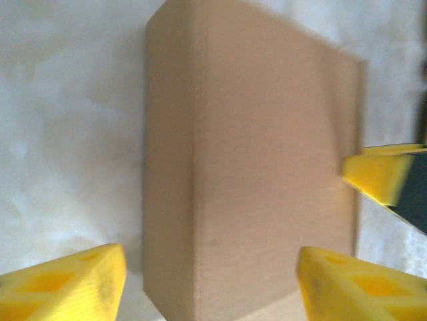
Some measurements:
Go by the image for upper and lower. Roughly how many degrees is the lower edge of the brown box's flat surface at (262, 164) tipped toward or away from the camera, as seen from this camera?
3 degrees away.

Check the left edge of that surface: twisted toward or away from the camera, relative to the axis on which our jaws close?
Toward.

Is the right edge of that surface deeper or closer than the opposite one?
Deeper.

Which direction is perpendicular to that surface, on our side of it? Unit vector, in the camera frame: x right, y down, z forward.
[0.61, 0.02, -0.79]

